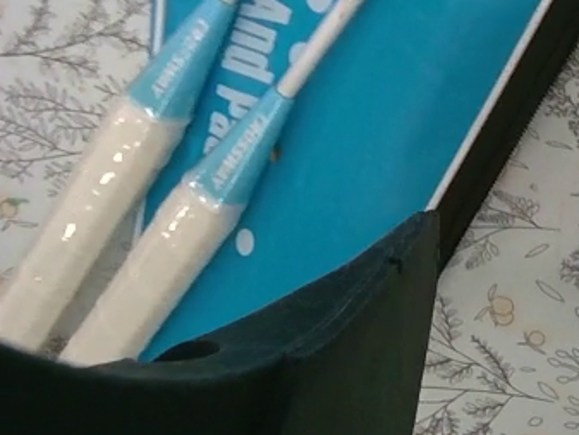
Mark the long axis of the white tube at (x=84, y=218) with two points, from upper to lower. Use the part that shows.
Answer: (x=152, y=109) and (x=5, y=343)
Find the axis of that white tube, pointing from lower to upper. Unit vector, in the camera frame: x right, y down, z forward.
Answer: (0.48, -0.70, -0.53)
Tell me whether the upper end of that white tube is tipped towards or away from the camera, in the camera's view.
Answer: towards
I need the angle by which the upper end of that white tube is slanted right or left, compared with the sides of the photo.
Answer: 32° right
